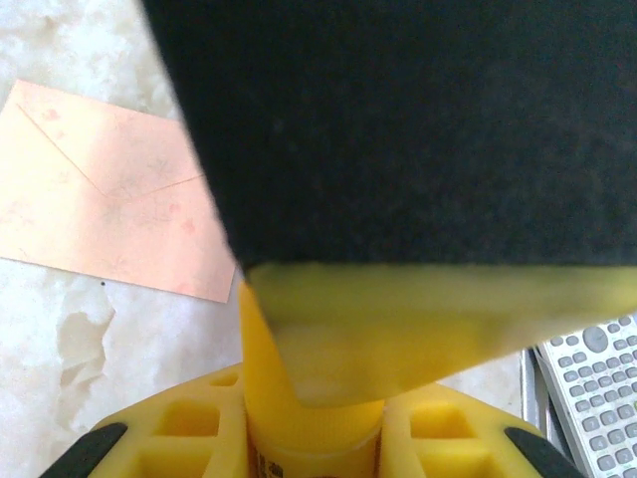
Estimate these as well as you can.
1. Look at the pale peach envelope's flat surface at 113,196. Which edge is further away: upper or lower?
the upper edge
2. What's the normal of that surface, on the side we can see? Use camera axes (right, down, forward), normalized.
[0.21, -0.28, -0.94]
